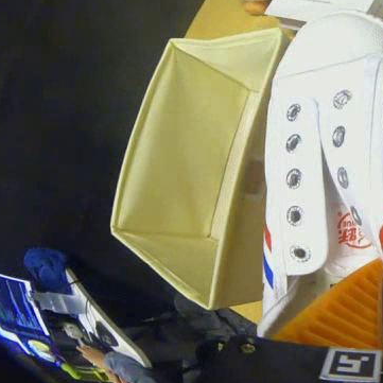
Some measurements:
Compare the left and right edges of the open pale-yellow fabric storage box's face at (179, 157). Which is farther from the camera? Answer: Right.
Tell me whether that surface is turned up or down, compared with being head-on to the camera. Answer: Down.
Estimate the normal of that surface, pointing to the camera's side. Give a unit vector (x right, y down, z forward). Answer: [0.55, 0.22, -0.81]
